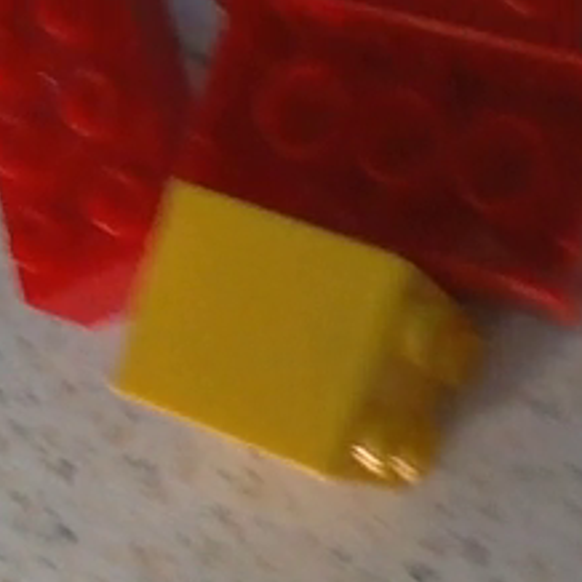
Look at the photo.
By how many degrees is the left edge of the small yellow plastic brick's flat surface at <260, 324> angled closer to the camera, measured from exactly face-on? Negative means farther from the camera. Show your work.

Normal (right, down, forward): (-0.40, -0.22, -0.89)
Result: -26

